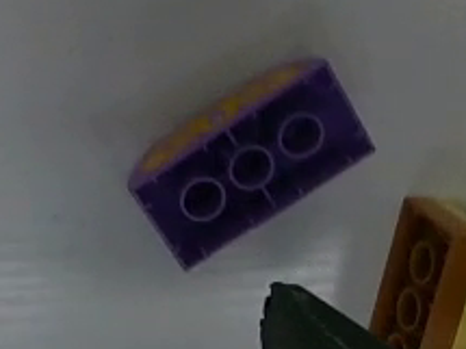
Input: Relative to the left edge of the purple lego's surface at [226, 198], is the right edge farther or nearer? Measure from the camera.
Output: Farther.
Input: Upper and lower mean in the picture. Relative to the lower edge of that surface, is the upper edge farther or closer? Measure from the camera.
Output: Closer.
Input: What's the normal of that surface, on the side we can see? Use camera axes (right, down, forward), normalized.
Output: [0.25, 0.27, -0.93]
